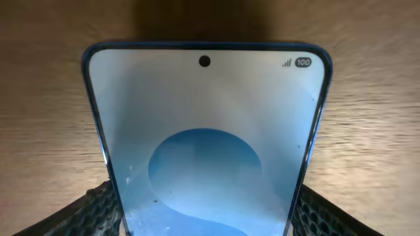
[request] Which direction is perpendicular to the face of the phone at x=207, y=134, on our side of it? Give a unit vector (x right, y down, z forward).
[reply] (-0.03, 0.47, -0.88)
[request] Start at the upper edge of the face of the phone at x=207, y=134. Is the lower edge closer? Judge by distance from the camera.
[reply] no
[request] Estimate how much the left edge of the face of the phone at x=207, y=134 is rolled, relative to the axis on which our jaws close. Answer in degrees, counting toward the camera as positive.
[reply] -1
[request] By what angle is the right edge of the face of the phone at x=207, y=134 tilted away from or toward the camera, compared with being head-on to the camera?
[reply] 3° toward the camera
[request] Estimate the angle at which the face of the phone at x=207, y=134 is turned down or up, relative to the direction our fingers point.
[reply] 2° down
